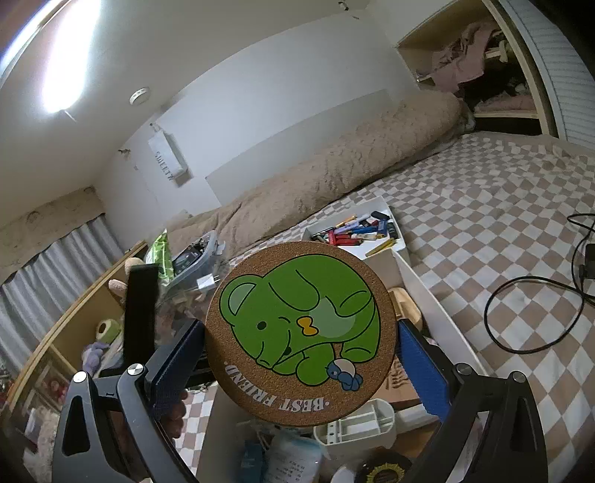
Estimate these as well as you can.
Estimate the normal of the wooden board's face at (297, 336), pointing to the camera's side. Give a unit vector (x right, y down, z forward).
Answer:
[-0.03, -0.52, -0.85]
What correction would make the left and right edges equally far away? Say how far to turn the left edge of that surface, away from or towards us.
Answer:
turn it towards us by 2 degrees
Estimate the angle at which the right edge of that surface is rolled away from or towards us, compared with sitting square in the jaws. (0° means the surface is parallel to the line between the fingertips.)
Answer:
towards us by 1 degree
